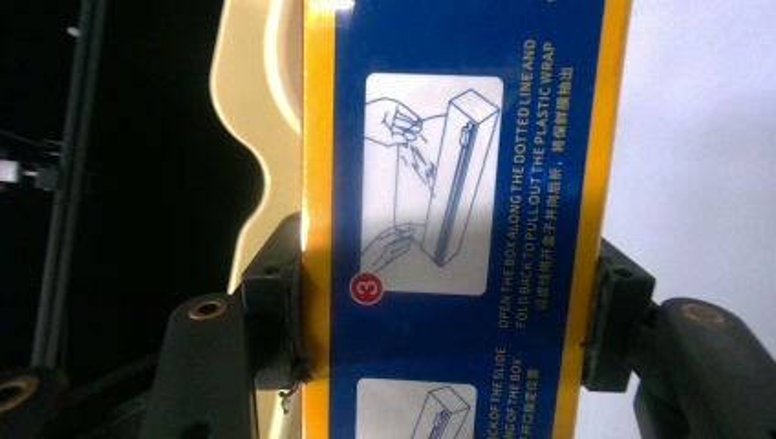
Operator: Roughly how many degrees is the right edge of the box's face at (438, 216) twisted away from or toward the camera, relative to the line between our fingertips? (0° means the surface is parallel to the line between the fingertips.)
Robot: 6 degrees toward.
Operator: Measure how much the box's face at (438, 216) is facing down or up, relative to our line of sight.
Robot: 10 degrees down.
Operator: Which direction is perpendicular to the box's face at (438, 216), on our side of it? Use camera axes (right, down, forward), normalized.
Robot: (-0.10, 0.18, -0.98)
